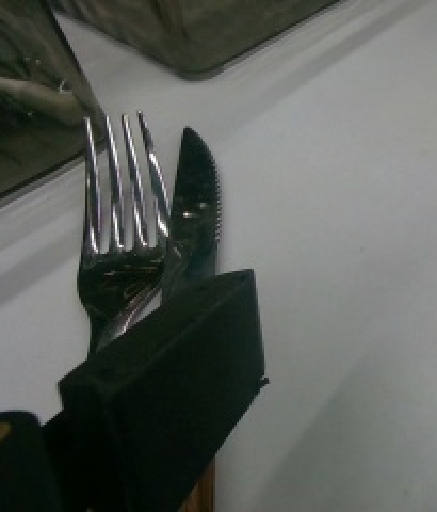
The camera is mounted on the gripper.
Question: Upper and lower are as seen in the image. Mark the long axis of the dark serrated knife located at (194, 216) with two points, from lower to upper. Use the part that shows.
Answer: (189, 300) and (199, 130)

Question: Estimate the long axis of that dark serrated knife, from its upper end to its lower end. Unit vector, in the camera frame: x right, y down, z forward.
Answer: x=-0.02, y=0.80, z=-0.59

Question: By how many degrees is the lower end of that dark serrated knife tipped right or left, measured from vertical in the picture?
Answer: left by 4°

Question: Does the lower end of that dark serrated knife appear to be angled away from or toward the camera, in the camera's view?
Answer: toward

